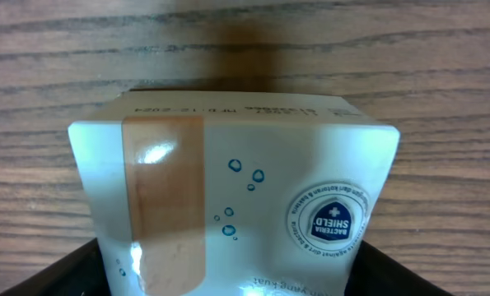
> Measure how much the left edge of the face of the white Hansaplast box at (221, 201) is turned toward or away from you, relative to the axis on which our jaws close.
2 degrees away
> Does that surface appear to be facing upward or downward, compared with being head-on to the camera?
down
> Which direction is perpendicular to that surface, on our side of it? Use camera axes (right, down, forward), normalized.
(0.03, 0.36, -0.93)
